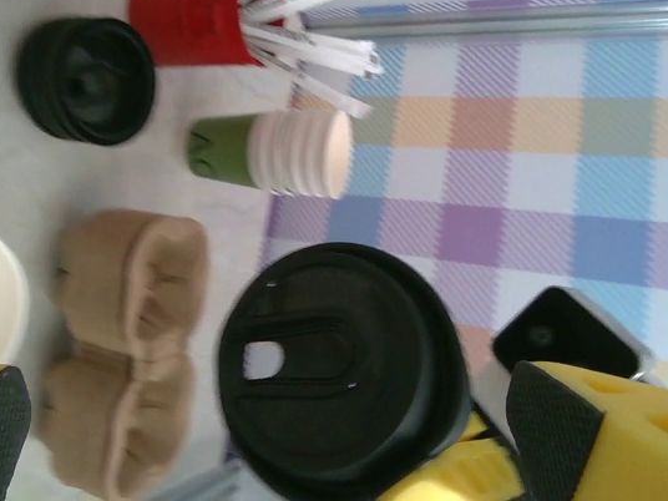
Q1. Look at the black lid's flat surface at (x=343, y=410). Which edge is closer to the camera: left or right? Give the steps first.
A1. Normal (right, down, forward): x=-0.33, y=-0.36, z=-0.88
Result: right

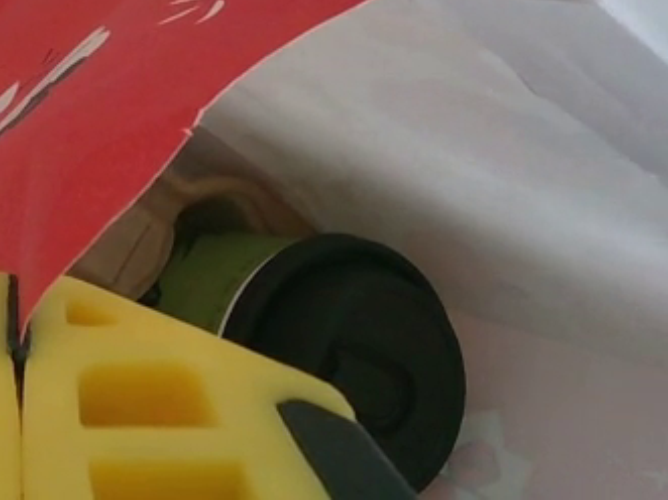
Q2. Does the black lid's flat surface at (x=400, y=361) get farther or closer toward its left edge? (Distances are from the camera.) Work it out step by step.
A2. Normal (right, down, forward): x=0.64, y=0.21, z=-0.74
Result: closer

